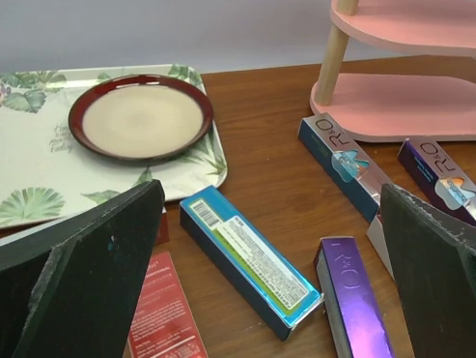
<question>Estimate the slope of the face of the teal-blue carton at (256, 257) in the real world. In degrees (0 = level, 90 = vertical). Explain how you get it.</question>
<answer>Normal (right, down, forward): x=0.06, y=-0.65, z=-0.75
Up: x=0.06, y=-0.65, z=-0.76
Result: 0°</answer>
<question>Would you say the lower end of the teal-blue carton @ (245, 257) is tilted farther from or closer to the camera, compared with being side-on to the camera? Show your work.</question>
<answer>Ends: lower (304, 323); upper (189, 194)
Axis, upper to lower (right, down, forward): x=0.62, y=0.61, z=-0.49
Result: Closer</answer>
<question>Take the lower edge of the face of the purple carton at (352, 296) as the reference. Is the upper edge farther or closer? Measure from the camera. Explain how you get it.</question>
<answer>Normal (right, down, forward): x=0.04, y=-0.65, z=-0.76
Result: Farther</answer>
